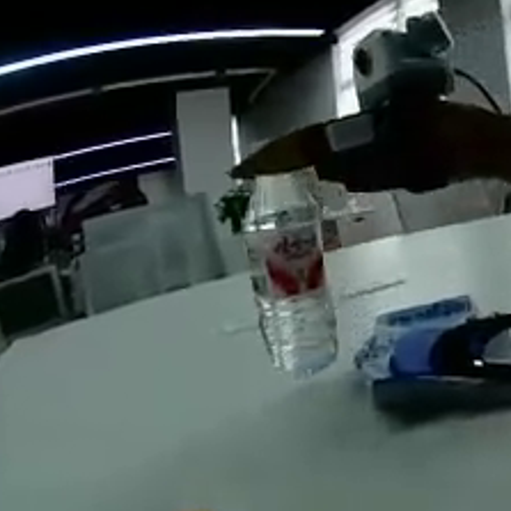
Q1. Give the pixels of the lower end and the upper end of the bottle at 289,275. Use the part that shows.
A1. 310,374 and 274,175

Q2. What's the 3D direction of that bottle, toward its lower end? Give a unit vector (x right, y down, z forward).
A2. x=0.19, y=0.97, z=0.14

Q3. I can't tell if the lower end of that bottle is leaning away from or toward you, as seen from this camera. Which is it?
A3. Away

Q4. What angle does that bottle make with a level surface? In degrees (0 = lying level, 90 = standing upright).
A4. 87°

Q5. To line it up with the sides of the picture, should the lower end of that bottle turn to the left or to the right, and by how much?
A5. Turn it 10° left

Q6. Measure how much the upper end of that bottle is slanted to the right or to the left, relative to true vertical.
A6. 0°

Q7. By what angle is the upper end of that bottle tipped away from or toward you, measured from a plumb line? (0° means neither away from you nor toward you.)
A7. 3° toward

